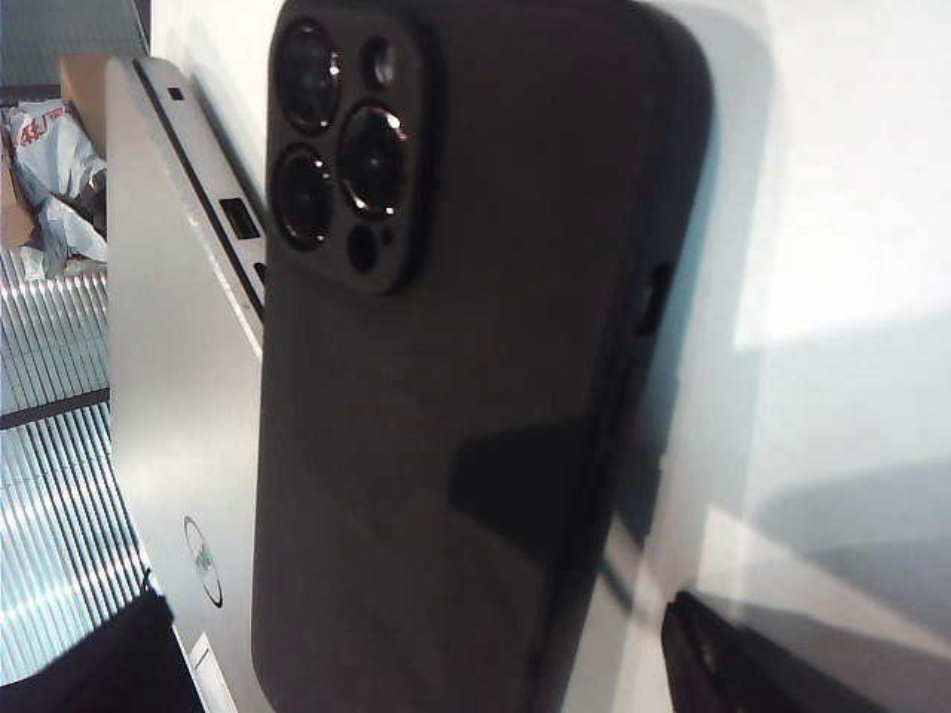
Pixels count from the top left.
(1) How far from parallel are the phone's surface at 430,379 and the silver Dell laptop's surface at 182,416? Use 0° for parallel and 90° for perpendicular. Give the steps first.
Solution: Normal (right, down, forward): [-0.67, 0.20, -0.71]
Other normal: [-0.77, 0.27, -0.58]
Result: 10°
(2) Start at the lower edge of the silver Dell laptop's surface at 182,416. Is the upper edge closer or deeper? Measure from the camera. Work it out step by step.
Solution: Normal (right, down, forward): [-0.77, 0.27, -0.58]
Result: closer
